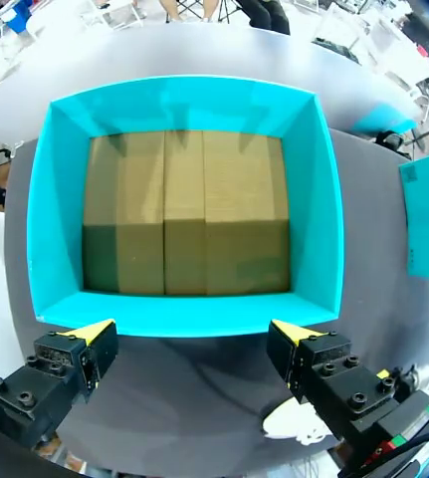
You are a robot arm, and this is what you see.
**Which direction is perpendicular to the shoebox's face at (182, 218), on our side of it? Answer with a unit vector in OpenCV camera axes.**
(0.11, -0.02, -0.99)

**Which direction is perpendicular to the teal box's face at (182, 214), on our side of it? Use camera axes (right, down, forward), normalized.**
(0.11, -0.02, -0.99)

